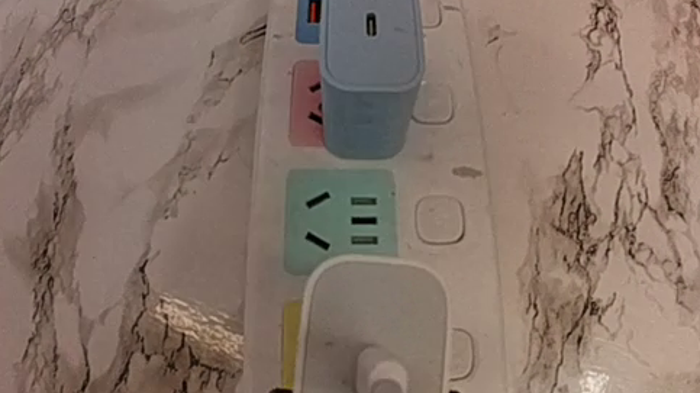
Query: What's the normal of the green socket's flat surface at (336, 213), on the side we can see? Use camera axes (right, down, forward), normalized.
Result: x=0.02, y=-0.34, z=-0.94
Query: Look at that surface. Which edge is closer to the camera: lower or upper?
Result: the lower edge
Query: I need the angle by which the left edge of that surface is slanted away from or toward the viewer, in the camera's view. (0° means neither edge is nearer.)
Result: 0°
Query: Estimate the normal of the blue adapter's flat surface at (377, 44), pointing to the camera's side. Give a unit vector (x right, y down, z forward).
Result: x=0.03, y=-0.30, z=-0.95
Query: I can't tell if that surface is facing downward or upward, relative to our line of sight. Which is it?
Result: upward
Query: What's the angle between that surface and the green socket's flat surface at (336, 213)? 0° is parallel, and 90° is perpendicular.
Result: 2°
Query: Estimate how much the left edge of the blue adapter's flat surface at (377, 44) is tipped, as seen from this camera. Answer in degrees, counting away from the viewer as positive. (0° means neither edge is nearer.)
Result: -5
